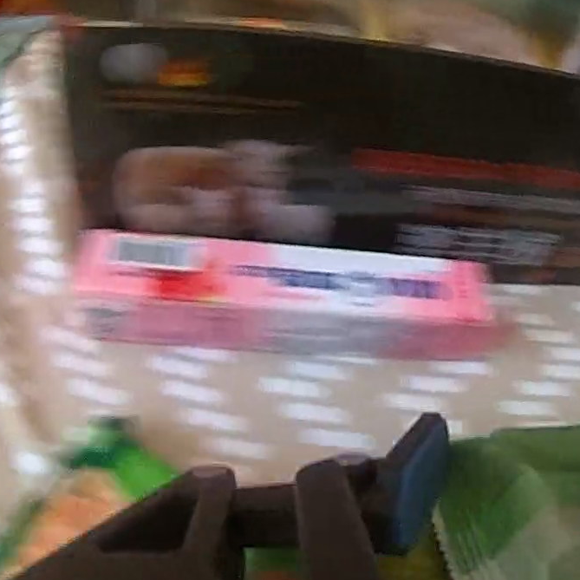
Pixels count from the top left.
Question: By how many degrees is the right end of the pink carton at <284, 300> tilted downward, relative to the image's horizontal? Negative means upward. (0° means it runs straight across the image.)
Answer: 5

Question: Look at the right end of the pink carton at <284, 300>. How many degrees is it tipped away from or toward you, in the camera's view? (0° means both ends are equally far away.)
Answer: away by 2°

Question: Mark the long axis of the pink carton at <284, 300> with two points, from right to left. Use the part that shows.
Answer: <498, 316> and <74, 281>

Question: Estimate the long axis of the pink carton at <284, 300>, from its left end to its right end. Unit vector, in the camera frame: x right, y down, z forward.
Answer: (1.00, 0.08, 0.04)

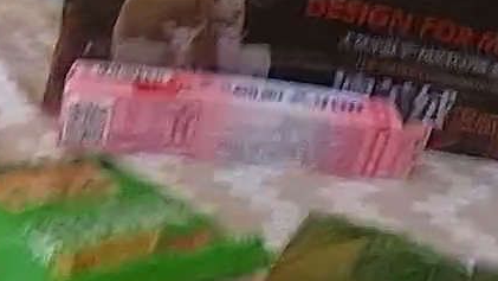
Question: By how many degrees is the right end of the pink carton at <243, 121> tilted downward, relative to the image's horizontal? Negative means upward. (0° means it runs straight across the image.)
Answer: 6

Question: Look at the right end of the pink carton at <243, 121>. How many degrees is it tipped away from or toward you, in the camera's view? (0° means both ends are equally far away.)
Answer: away by 7°

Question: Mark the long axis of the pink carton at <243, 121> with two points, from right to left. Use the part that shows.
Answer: <427, 145> and <61, 108>

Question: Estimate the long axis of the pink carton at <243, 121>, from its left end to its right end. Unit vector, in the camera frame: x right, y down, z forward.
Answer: (0.98, 0.14, 0.13)

